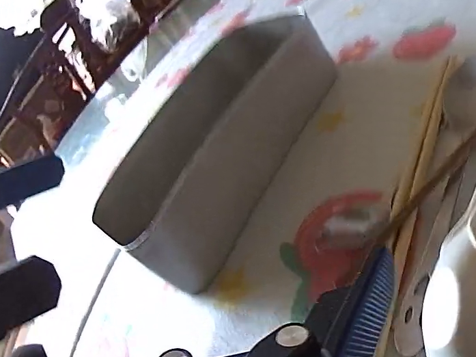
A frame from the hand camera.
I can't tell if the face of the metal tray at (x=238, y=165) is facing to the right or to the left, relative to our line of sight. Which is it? Right
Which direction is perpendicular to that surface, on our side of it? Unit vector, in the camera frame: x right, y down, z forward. x=0.58, y=0.10, z=-0.81
